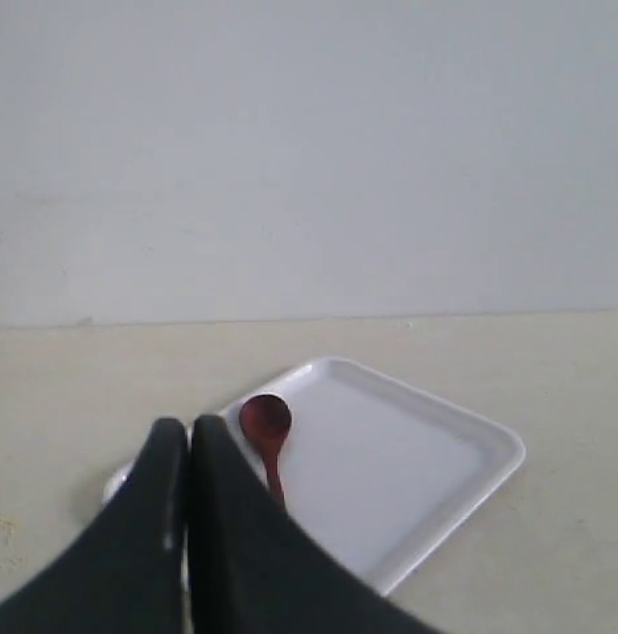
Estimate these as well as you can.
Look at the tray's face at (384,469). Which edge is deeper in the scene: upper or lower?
upper
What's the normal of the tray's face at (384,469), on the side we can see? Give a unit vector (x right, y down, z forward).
x=-0.01, y=-0.89, z=-0.46
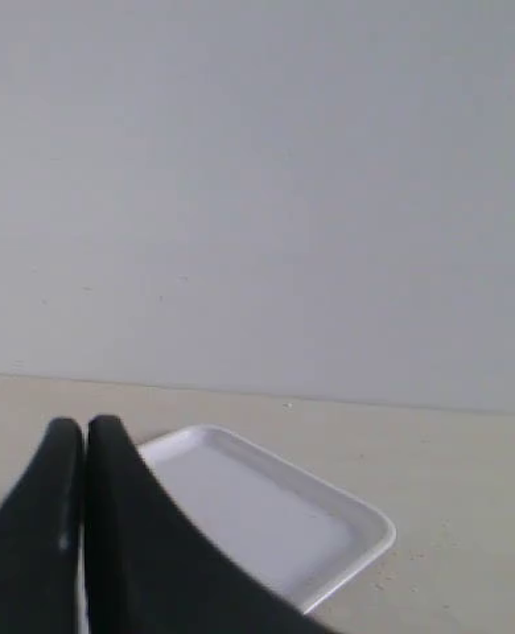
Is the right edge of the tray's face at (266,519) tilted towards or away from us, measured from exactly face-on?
away
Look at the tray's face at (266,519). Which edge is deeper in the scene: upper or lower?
upper
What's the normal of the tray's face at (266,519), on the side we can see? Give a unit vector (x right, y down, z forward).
x=0.10, y=-0.94, z=-0.32
